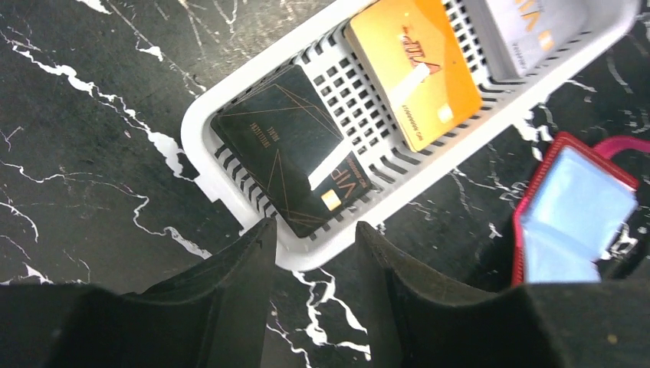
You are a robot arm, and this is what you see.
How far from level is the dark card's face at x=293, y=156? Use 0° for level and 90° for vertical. 5°.
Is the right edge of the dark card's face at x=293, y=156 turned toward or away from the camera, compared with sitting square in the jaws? Away.
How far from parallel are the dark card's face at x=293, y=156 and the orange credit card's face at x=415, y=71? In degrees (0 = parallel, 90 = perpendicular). 4°.
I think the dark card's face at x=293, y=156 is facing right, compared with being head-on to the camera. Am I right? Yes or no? Yes.
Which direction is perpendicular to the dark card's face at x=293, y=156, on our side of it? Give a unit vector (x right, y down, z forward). x=0.26, y=0.13, z=-0.96
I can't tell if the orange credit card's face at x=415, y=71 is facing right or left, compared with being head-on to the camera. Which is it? Right.
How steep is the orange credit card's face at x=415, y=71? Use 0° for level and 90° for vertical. 1°.
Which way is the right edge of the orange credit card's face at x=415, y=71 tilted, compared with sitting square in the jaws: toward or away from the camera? Away.
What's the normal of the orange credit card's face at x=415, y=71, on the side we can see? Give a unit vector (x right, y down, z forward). x=0.27, y=0.19, z=-0.94
